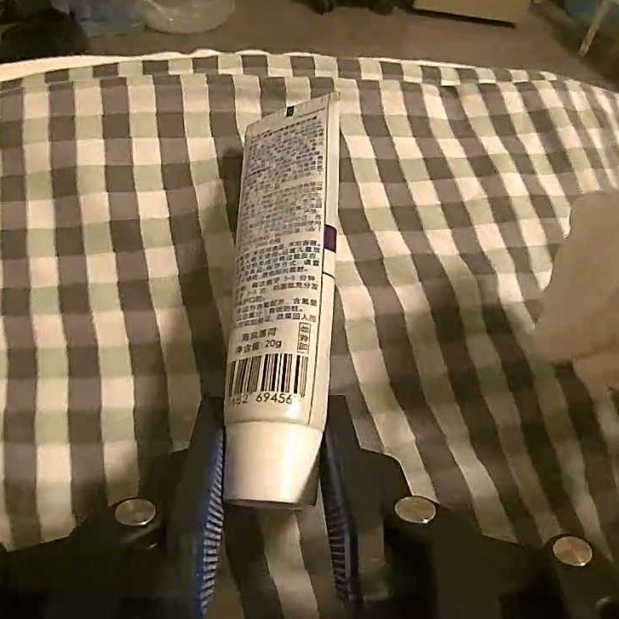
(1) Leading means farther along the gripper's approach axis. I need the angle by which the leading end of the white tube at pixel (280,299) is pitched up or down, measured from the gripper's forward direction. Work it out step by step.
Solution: Ends: upper (292,91); lower (266,506)
Axis, lower to upper (right, down, forward): (0.03, -0.91, 0.42)
Fingers: (-0.08, -0.32, 0.94)
Result: up by 47 degrees
